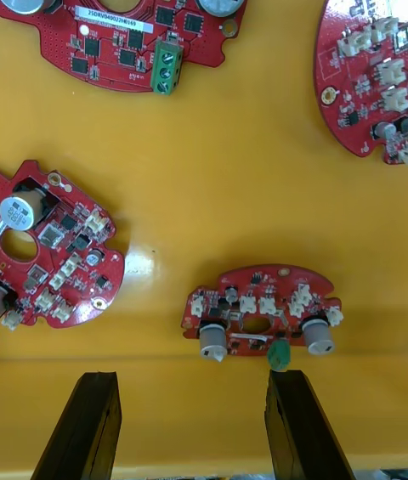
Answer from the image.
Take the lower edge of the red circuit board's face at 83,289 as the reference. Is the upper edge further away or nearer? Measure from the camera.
nearer
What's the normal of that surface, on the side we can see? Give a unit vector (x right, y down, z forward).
(-0.04, 0.45, -0.89)
